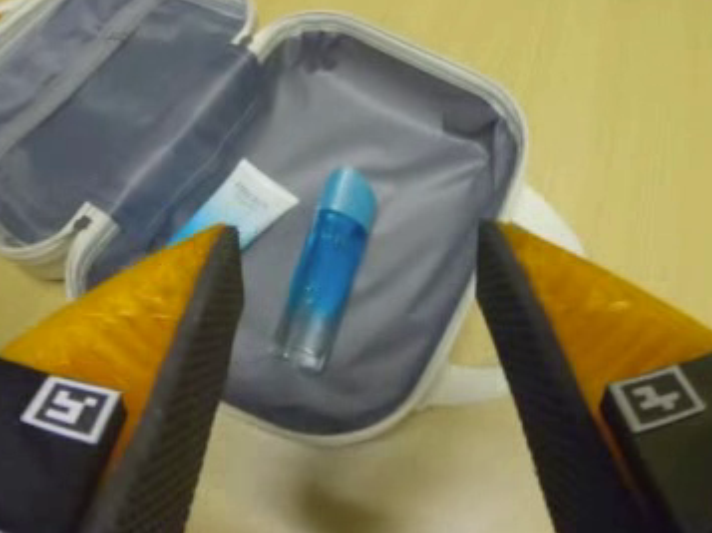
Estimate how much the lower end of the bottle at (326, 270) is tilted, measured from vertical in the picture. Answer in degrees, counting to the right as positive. -18
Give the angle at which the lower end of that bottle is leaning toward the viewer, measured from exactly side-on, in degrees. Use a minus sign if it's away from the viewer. 5
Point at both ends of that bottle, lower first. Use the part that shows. (294, 368) and (357, 169)
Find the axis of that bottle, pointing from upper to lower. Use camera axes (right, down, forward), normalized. [-0.24, 0.96, -0.11]
